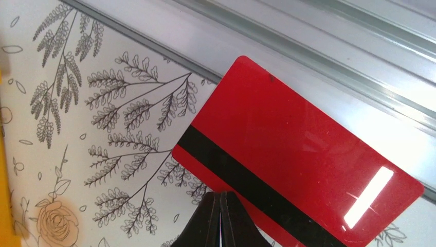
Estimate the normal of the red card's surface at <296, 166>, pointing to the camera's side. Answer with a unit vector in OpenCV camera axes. (-0.15, 0.06, -0.99)
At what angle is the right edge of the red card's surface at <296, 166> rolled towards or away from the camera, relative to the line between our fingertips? 6° towards
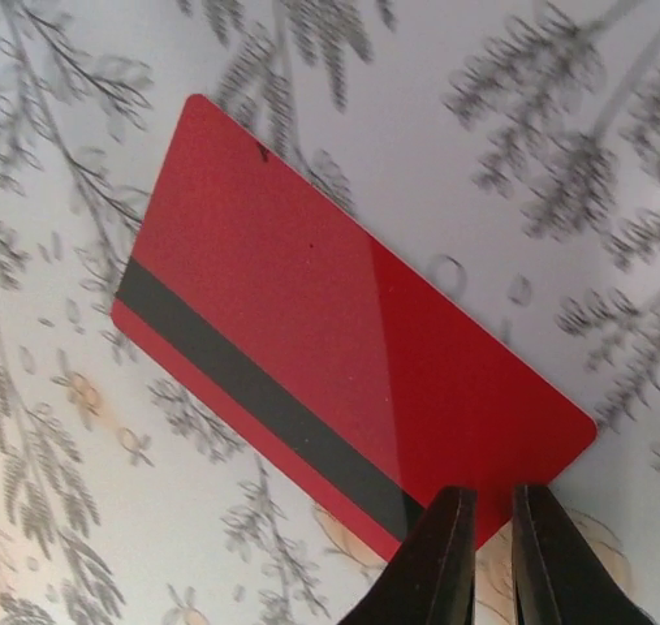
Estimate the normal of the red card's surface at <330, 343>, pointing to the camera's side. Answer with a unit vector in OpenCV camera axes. (-0.55, 0.30, -0.78)
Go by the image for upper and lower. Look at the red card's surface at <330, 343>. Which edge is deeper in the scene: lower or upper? Lower
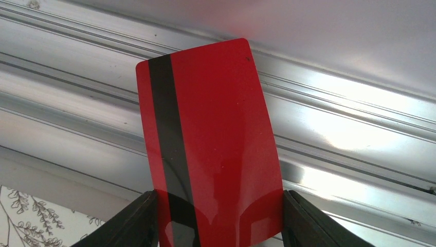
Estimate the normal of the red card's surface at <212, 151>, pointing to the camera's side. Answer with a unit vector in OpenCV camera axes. (-0.04, -0.19, -0.98)
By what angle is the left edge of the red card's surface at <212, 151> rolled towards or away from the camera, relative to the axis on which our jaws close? 0°
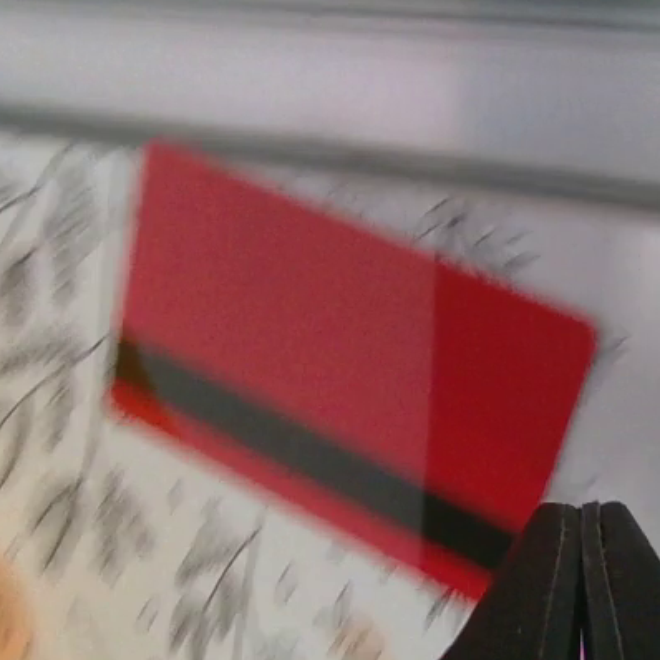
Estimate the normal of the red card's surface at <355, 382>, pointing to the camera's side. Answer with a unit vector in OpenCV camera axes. (-0.59, 0.20, -0.78)
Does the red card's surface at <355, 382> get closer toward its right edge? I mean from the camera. Yep
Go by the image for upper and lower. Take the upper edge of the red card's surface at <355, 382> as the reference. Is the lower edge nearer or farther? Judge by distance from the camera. Farther
